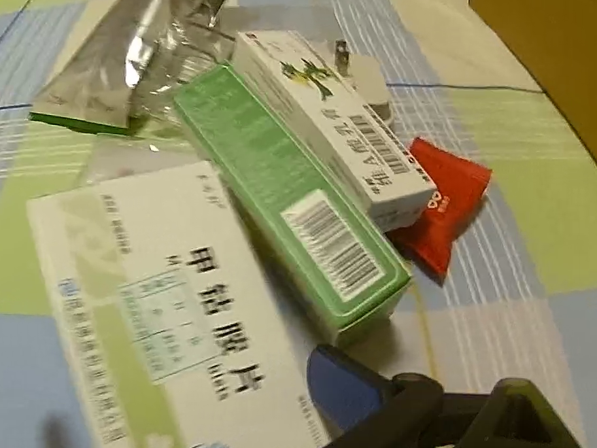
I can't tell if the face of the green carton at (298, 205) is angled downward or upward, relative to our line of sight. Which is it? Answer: upward
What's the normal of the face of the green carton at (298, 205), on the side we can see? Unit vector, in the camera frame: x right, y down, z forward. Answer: (-0.03, -0.38, -0.93)
